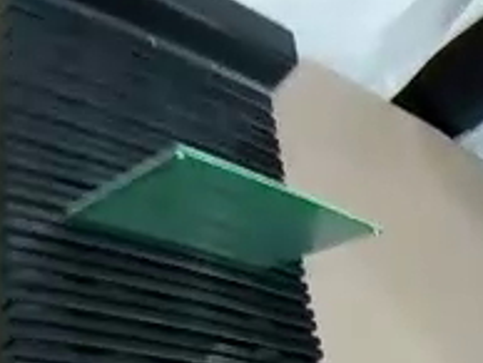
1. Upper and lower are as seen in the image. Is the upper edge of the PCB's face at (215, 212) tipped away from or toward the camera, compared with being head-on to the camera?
toward
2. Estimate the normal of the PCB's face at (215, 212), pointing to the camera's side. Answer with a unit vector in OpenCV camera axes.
(0.03, 0.91, -0.41)
